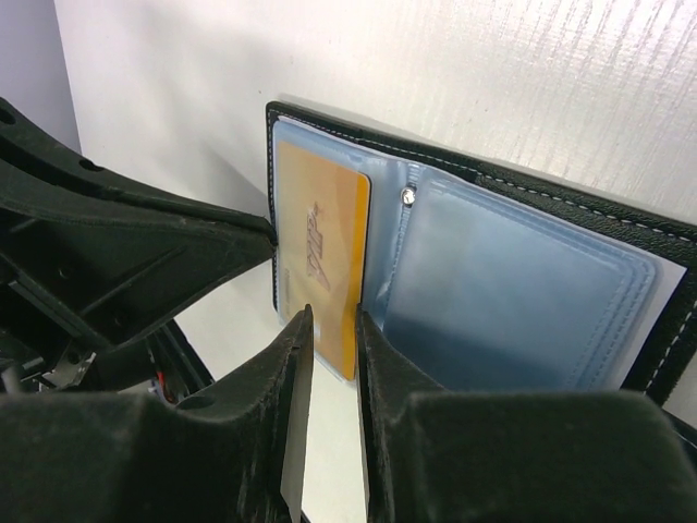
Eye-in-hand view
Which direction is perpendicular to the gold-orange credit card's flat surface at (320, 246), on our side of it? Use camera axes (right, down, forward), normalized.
x=-0.78, y=0.26, z=-0.57
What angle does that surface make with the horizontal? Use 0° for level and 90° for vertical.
2 degrees.
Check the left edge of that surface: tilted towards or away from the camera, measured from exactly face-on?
Away.
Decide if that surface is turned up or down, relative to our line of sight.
Down.
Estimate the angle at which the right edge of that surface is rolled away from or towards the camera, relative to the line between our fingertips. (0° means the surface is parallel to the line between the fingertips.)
Towards by 51 degrees.
